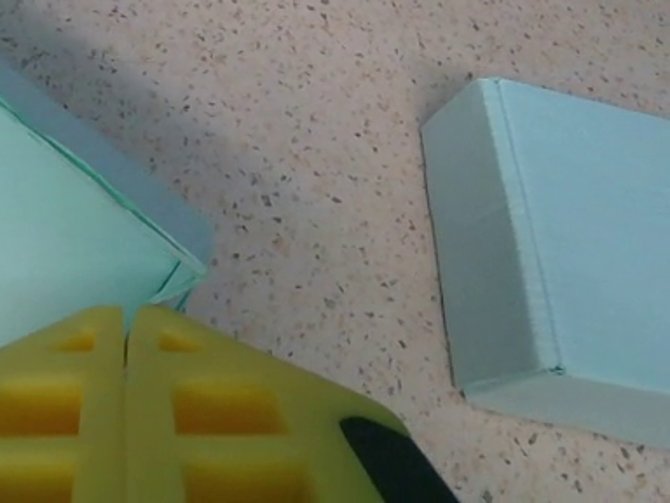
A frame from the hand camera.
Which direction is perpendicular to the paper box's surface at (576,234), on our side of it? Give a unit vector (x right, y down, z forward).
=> [0.46, -0.32, -0.82]
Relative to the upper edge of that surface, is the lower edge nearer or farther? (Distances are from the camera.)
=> nearer
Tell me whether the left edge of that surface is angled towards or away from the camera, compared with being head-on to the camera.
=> towards
